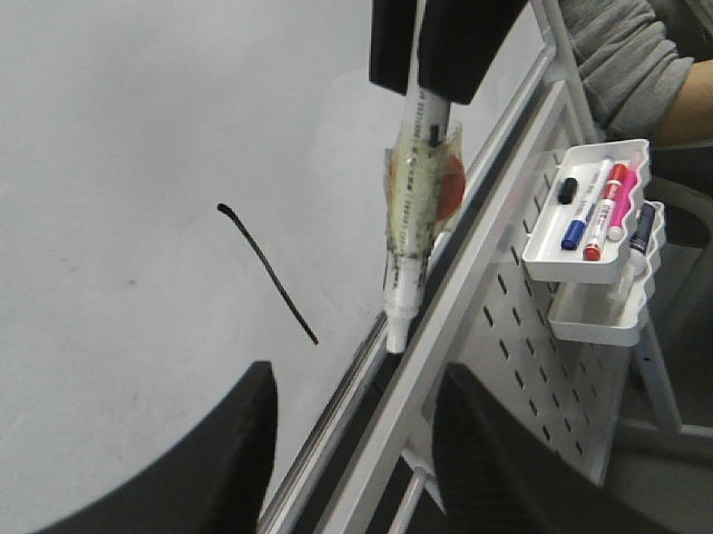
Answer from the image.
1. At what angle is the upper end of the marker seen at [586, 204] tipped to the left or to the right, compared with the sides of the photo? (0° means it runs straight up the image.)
24 degrees to the right.
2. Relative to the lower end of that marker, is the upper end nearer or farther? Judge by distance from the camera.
Farther.
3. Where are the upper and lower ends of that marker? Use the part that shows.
[608, 157] and [566, 250]
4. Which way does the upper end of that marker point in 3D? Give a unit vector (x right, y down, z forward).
x=0.51, y=-0.70, z=0.51
